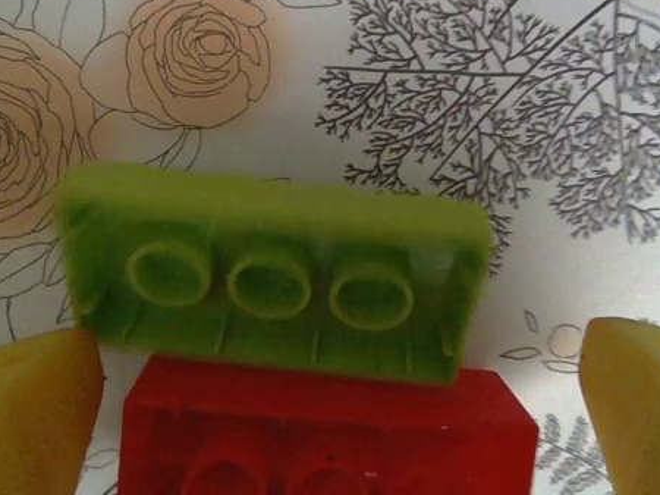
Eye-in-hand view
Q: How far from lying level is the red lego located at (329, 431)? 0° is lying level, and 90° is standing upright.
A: 2°
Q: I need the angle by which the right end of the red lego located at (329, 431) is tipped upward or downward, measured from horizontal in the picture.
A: 3° down
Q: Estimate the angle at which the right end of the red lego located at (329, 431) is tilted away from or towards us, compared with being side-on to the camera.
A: 3° away
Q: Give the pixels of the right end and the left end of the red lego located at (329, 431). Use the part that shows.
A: (538, 440) and (122, 421)
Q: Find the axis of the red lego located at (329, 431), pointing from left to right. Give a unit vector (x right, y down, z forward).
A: [1.00, 0.05, 0.04]
